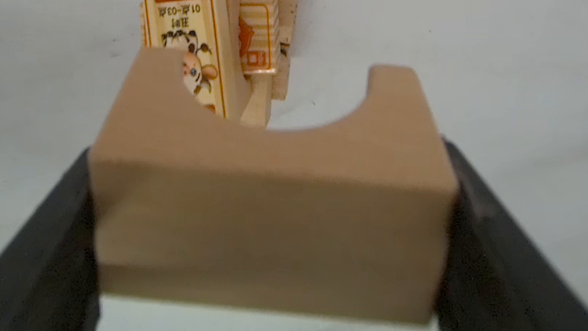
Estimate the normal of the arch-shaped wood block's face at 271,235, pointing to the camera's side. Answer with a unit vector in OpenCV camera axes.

(0.02, 0.68, -0.74)

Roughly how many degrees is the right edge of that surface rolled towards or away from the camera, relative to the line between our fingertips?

2° towards

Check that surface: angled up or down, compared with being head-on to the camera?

Down

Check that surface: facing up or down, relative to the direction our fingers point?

Up

